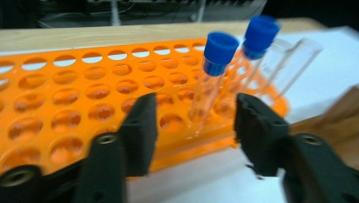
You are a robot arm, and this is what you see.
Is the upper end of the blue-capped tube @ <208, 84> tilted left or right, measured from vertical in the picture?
right
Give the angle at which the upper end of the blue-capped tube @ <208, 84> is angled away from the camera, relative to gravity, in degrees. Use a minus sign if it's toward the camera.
-1
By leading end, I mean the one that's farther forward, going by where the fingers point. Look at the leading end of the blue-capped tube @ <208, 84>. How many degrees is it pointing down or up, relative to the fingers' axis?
58° down
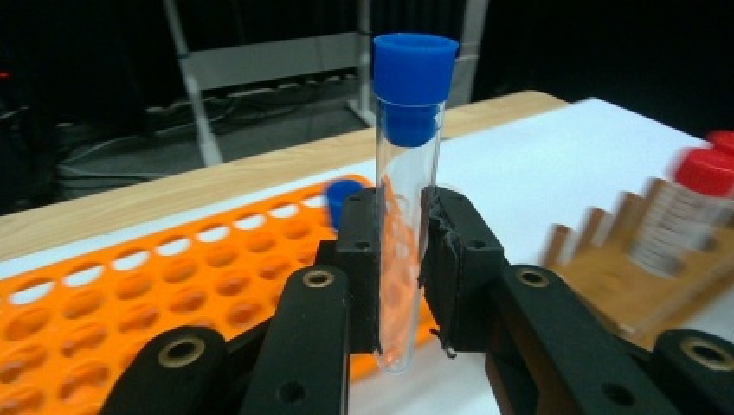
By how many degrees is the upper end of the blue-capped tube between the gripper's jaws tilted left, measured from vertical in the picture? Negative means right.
-3
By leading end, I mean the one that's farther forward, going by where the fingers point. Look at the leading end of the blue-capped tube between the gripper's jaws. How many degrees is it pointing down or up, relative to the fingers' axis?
73° down
